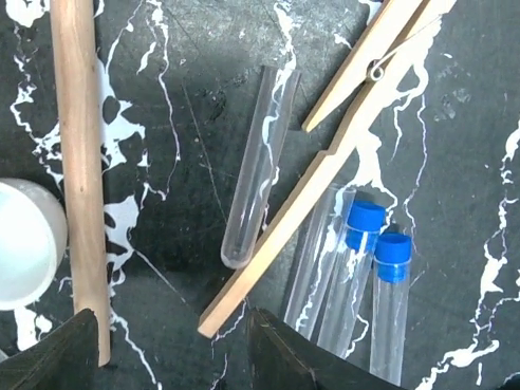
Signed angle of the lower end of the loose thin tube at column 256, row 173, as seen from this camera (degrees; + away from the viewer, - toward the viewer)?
9
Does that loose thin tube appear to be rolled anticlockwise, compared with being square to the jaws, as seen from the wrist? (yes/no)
no
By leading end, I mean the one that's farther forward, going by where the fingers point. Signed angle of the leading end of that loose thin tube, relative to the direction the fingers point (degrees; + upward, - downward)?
62
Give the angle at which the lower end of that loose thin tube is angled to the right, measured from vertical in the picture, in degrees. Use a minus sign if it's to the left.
-14
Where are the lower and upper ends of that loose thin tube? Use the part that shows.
column 232, row 269 and column 283, row 68
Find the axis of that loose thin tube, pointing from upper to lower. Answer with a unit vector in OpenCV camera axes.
(-0.24, 0.95, 0.20)
